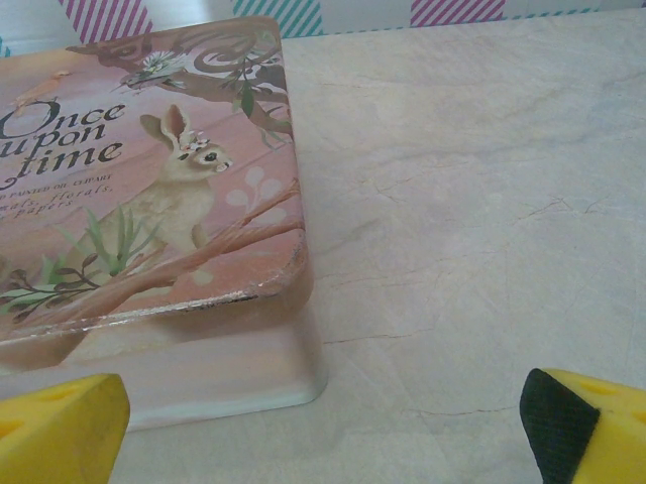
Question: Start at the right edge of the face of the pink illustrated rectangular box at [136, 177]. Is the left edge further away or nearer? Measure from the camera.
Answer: further away

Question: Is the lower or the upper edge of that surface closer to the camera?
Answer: lower

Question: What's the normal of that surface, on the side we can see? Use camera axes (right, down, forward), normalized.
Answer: x=-0.11, y=-0.64, z=-0.76

